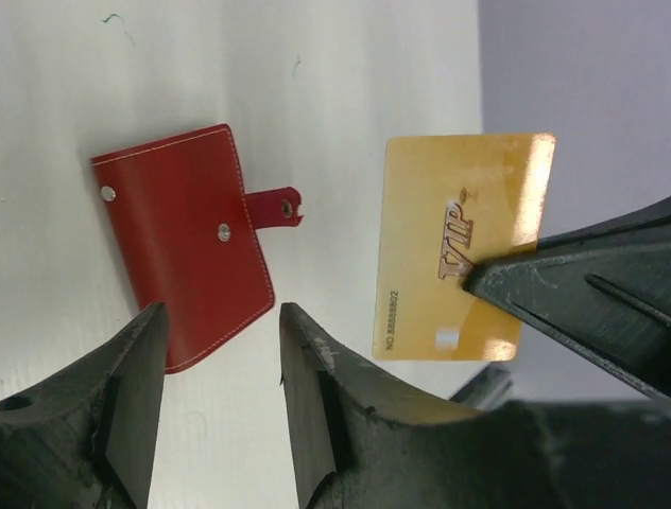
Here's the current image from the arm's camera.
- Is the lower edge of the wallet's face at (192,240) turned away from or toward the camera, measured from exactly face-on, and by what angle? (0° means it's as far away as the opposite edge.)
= Toward by 2°
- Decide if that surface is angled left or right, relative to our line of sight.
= Right
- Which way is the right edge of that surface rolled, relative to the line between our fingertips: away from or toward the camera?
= Away
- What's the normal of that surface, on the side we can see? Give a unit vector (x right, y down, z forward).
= x=0.83, y=0.00, z=-0.56
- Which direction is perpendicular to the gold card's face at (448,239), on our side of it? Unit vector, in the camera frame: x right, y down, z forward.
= x=0.10, y=0.30, z=-0.95
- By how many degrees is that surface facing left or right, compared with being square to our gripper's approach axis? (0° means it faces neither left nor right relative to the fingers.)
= Left by 8°
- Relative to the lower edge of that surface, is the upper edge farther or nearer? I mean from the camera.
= Nearer
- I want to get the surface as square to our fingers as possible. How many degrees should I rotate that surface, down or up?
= Turn it down by 33°
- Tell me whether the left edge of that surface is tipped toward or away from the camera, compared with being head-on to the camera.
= Toward
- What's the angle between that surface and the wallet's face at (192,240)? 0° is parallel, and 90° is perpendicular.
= 52°
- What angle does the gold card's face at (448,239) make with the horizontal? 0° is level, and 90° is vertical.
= 53°
